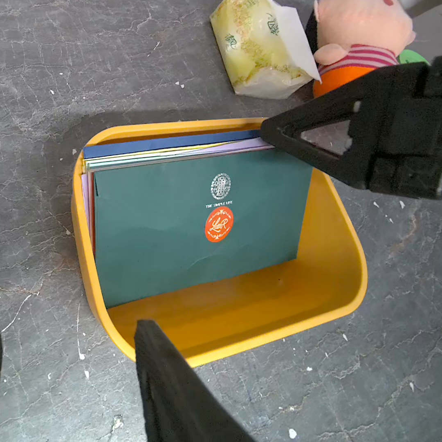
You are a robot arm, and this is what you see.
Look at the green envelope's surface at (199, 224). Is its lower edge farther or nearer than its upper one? Farther
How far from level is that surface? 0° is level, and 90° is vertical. 33°
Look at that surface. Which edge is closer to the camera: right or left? The left edge
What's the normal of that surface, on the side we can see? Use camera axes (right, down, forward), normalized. x=0.70, y=0.30, z=-0.65
